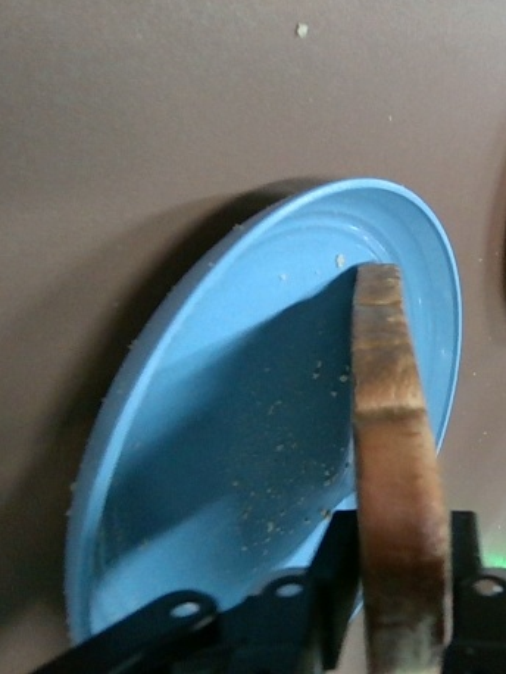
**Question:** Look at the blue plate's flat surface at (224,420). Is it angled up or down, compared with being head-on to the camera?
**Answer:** down

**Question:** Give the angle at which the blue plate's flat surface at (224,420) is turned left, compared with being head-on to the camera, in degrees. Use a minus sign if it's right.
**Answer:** -47

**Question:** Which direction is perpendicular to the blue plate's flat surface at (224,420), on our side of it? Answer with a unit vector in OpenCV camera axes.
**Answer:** [0.72, 0.25, -0.65]

